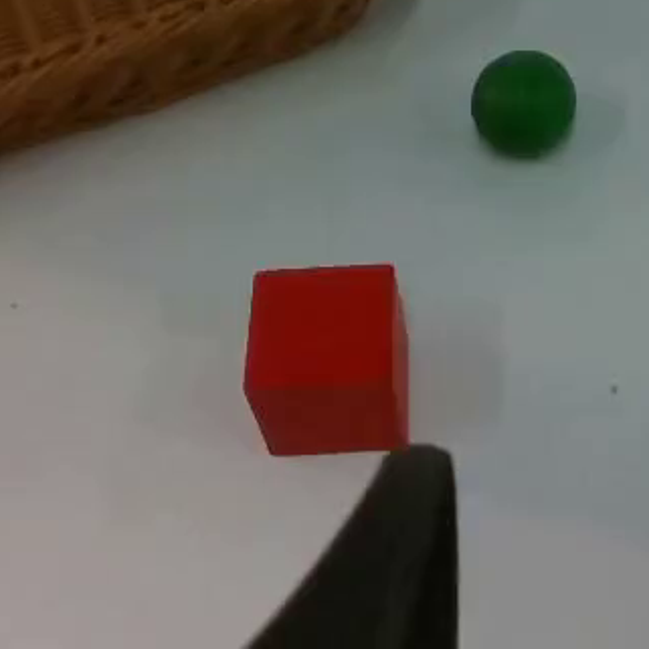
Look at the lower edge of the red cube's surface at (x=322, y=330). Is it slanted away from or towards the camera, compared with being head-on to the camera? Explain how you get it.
Normal (right, down, forward): (-0.17, -0.55, -0.82)
Result: Towards the camera.
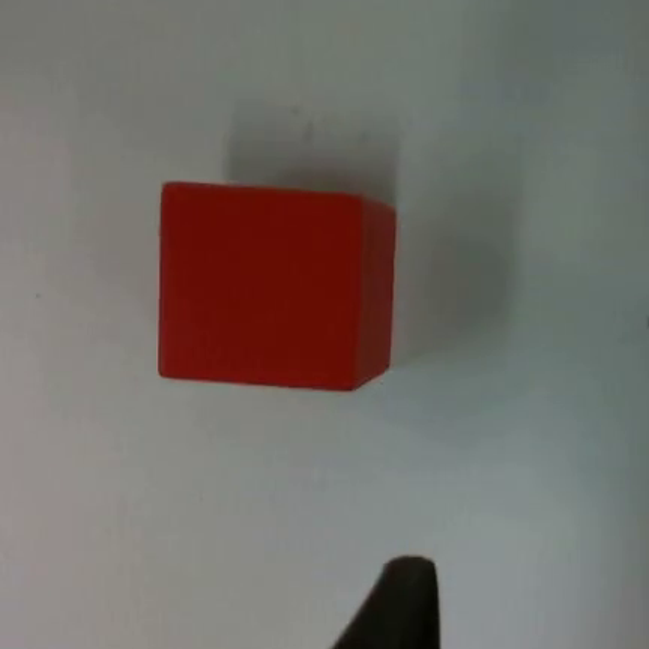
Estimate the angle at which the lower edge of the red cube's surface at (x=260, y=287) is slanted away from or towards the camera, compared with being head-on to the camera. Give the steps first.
Normal (right, down, forward): (-0.25, 0.00, -0.97)
Result: Towards the camera by 2 deg.
